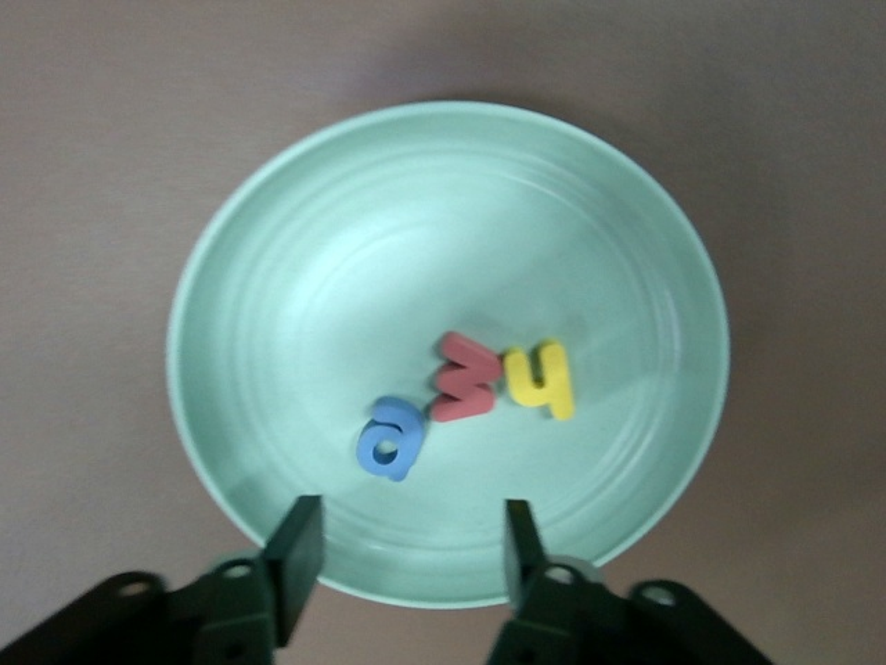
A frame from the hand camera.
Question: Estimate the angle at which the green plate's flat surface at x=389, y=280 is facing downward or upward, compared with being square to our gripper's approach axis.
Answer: 17° down

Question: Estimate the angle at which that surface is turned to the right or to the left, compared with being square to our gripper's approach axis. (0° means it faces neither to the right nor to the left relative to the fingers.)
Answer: 1° right

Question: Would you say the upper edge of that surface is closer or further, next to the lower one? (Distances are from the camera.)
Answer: closer

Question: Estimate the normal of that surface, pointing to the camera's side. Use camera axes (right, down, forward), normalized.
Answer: x=0.01, y=0.36, z=-0.93

